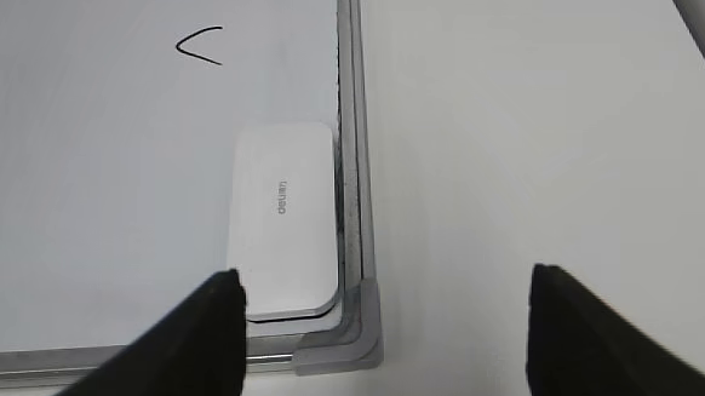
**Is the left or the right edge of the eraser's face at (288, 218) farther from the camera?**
left

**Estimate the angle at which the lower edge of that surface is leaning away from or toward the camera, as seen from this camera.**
33 degrees toward

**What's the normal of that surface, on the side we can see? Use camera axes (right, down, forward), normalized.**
[-0.10, -0.57, -0.82]

